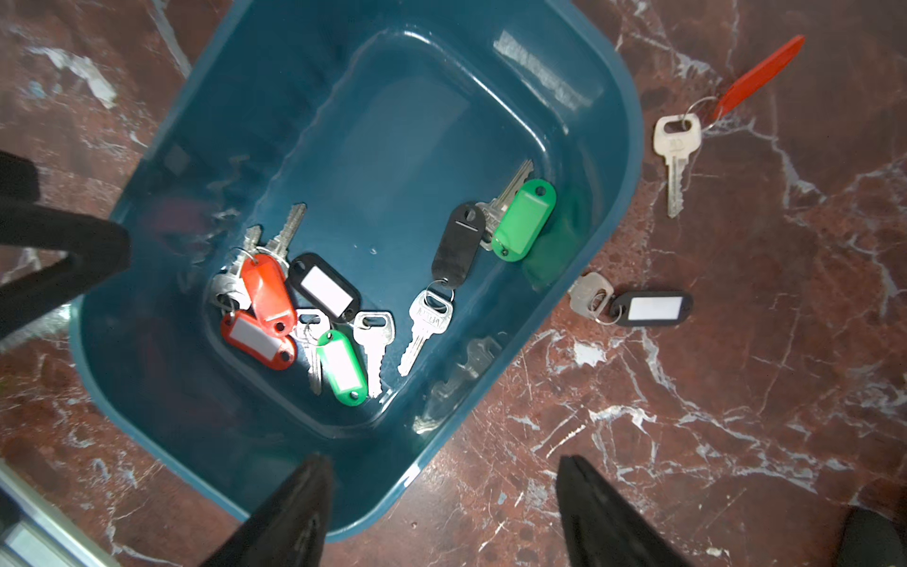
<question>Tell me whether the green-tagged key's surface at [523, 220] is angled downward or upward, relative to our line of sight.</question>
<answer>Up</answer>
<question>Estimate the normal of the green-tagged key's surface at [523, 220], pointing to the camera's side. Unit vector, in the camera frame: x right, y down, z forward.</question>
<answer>(-0.13, -0.17, -0.98)</answer>
